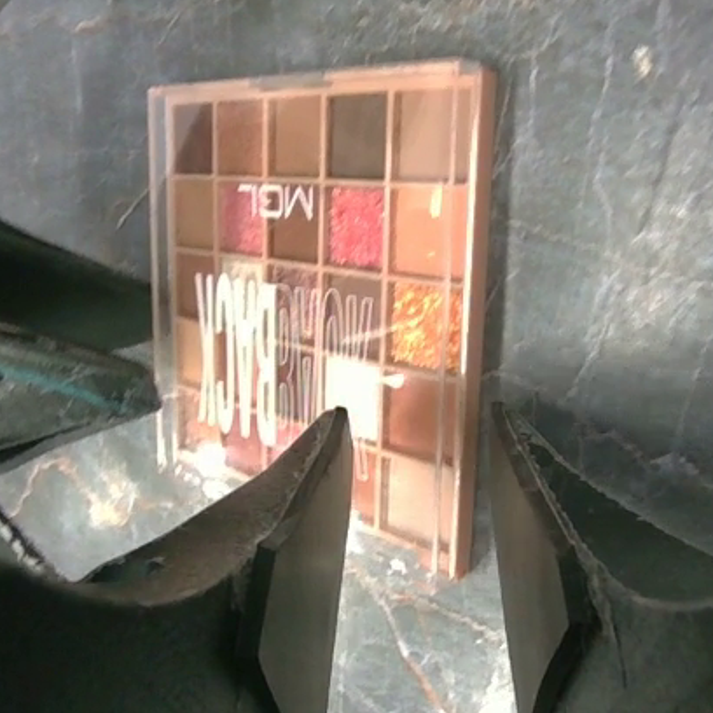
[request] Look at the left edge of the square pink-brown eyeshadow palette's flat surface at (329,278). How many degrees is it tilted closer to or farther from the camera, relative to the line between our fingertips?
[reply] 37° farther
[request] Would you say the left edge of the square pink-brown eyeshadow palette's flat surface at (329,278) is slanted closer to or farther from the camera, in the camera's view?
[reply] Farther
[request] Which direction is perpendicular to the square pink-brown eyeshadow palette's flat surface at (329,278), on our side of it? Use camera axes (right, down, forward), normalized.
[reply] x=-0.68, y=0.13, z=-0.72
